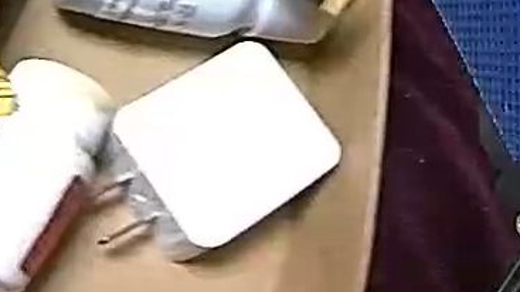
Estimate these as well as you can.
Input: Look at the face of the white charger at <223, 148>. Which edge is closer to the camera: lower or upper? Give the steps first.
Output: Normal (right, down, forward): x=0.39, y=-0.29, z=-0.87
Result: lower
